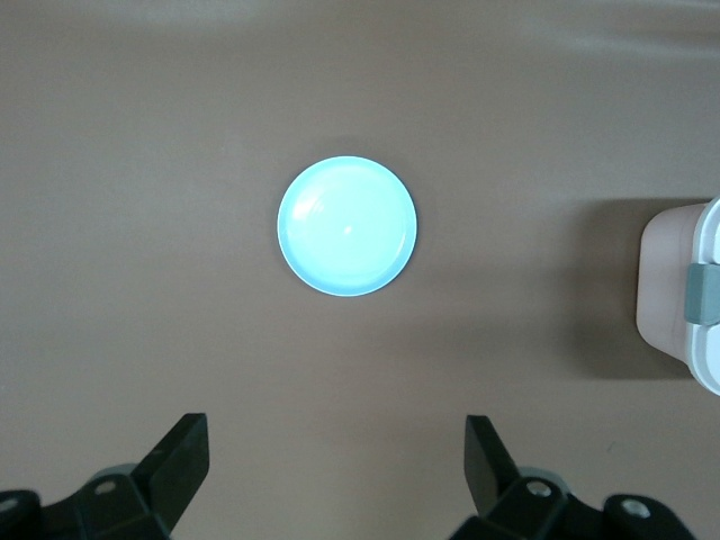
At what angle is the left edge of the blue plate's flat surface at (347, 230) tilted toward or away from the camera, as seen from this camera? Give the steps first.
Normal (right, down, forward): [-0.02, 0.12, -0.99]
Result: Away from the camera by 3°
